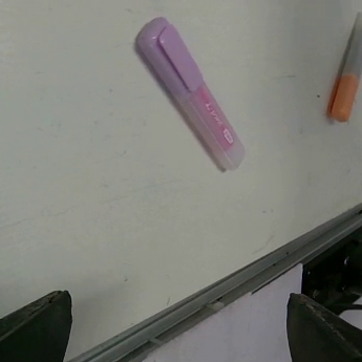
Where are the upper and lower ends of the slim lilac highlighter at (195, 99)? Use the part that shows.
(147, 23) and (237, 167)
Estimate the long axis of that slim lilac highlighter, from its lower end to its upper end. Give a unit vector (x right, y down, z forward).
x=-0.50, y=-0.62, z=-0.61
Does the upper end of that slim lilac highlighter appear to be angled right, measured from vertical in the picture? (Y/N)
N
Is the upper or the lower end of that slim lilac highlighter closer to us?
the upper end
